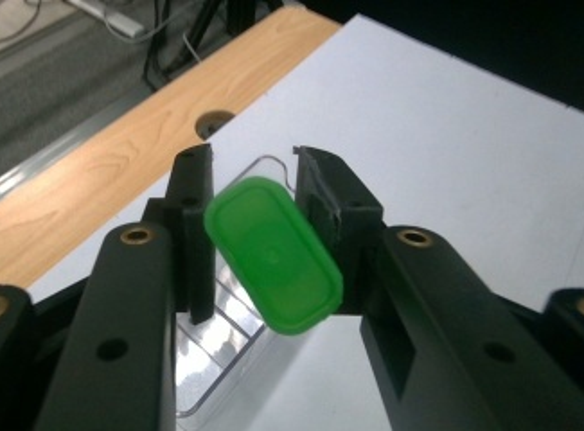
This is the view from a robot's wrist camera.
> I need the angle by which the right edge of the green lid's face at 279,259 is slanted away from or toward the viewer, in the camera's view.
3° away from the viewer
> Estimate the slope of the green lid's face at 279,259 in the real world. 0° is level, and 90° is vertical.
29°
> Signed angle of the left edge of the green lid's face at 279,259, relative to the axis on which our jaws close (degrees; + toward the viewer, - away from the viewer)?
-4
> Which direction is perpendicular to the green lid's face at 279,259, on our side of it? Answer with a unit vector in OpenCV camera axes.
(0.09, -0.08, -0.99)
